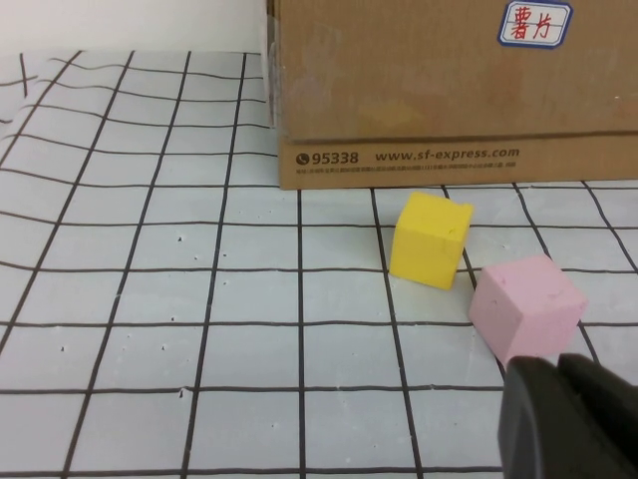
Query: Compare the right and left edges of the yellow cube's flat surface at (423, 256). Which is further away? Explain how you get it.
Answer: Normal (right, down, forward): (-0.35, 0.60, -0.72)
Result: Left
